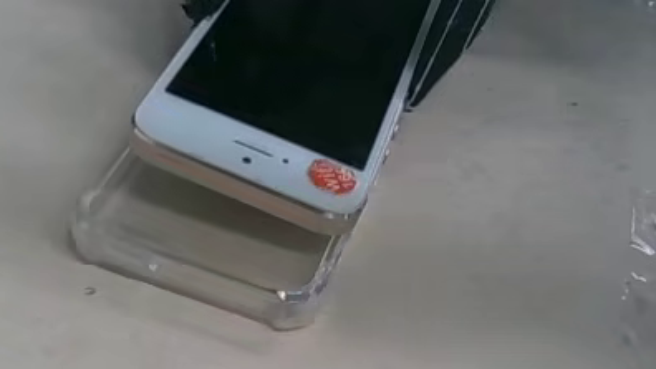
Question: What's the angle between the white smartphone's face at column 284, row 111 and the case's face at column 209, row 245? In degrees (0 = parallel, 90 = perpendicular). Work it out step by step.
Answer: Normal (right, down, forward): (0.21, -0.70, -0.68)
Other normal: (0.18, -0.72, -0.67)
Result: 2 degrees

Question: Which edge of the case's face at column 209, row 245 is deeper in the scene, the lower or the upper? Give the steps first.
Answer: Normal (right, down, forward): (0.18, -0.72, -0.67)
Result: Upper

